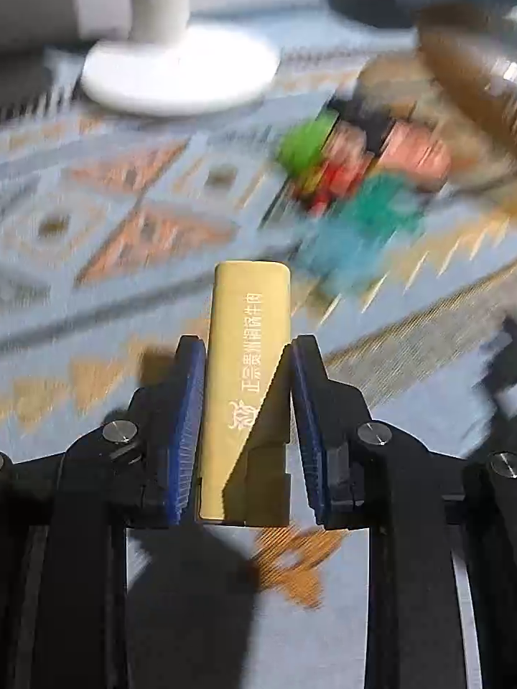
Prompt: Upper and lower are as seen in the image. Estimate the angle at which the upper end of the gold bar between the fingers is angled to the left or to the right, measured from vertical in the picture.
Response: 3° right

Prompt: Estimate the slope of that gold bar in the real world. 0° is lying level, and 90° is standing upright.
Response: 6°

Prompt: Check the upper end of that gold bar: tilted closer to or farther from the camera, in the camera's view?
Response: farther

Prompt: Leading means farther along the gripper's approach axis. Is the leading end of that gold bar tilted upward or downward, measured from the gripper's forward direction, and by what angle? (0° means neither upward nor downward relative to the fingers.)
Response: 38° up

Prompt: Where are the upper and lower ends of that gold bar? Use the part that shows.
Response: [252, 261] and [240, 525]

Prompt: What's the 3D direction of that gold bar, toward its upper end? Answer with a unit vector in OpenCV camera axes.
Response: x=0.03, y=-0.92, z=0.38

